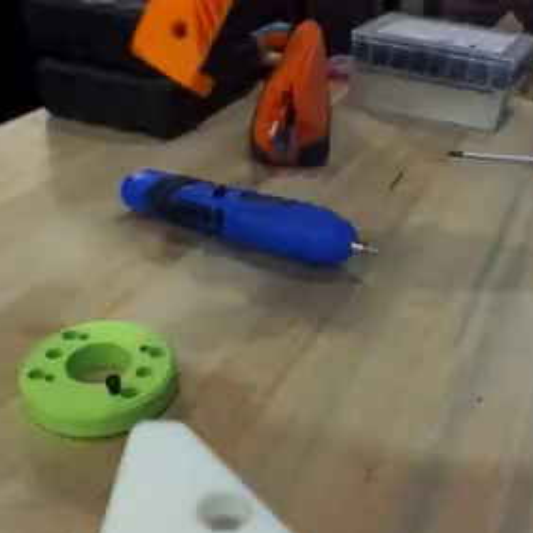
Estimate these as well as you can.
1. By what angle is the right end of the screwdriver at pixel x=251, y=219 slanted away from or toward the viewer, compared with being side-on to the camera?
28° toward the viewer
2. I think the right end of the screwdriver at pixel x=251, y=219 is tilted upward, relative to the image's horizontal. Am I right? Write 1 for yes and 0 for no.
0
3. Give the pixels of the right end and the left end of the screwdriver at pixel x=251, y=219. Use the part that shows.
x=375, y=249 and x=120, y=187
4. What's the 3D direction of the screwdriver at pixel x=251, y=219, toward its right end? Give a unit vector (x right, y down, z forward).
(0.88, 0.23, -0.42)
